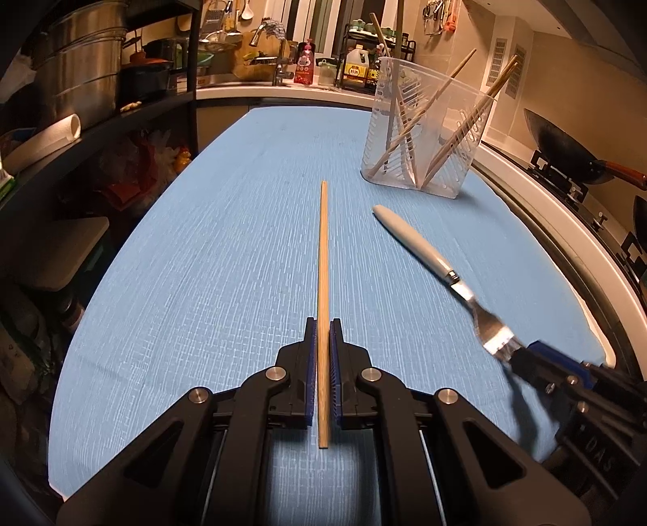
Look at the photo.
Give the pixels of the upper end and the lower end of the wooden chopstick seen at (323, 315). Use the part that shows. (323, 181) and (323, 448)
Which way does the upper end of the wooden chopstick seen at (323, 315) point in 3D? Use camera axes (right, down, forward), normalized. (0.00, -0.67, 0.74)
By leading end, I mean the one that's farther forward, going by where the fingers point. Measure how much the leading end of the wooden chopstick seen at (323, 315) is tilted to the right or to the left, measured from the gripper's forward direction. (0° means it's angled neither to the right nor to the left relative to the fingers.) 0°
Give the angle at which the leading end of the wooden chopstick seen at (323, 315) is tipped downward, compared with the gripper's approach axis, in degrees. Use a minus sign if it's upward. -27
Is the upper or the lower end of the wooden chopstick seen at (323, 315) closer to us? The lower end
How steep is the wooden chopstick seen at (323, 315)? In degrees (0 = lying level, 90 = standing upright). 1°
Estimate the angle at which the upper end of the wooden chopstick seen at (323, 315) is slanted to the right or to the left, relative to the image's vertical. 0°
